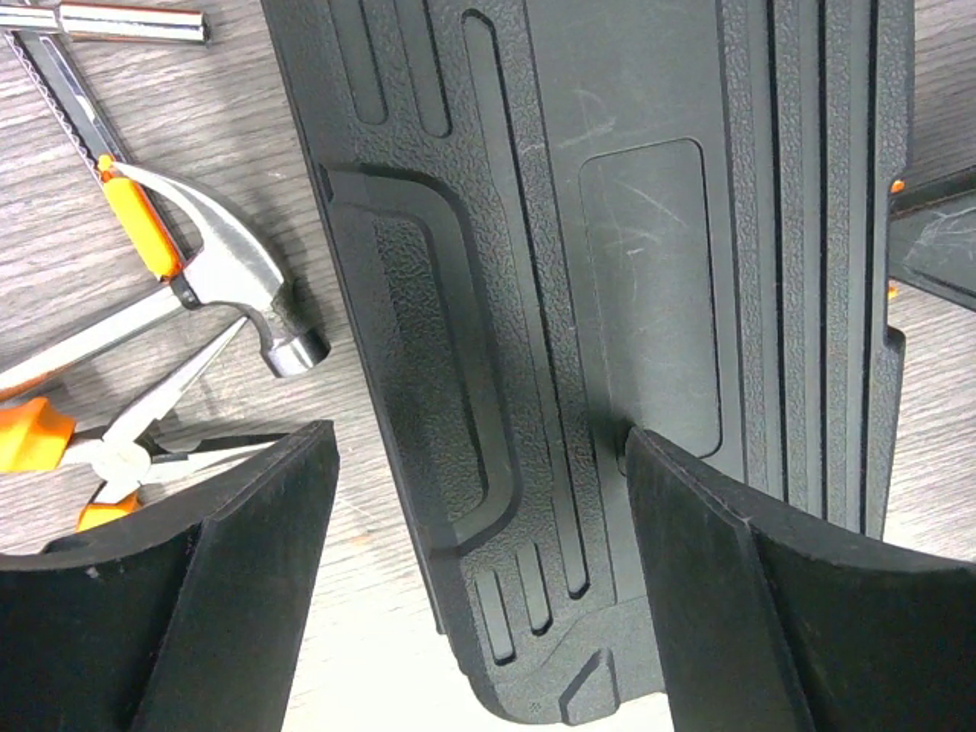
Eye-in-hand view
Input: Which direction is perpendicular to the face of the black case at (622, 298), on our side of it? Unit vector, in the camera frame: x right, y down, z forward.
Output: x=0.17, y=0.29, z=-0.94
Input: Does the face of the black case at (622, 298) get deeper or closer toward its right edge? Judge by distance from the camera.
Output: deeper
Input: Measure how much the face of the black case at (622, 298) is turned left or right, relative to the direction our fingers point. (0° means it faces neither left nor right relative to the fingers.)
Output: 11 degrees right
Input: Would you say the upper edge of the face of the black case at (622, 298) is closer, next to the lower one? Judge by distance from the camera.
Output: yes
